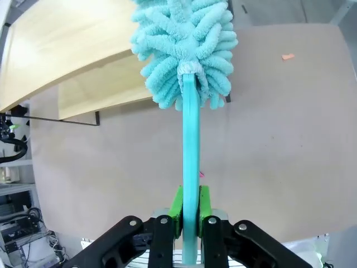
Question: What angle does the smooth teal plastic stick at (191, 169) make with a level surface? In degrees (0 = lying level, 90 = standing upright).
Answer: 3°

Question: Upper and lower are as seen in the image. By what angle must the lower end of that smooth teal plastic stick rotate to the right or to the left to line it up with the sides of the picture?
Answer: 0°

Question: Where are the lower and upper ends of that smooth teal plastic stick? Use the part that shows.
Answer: (190, 264) and (190, 74)

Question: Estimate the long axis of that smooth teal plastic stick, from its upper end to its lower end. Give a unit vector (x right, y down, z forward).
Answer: x=0.00, y=1.00, z=-0.08

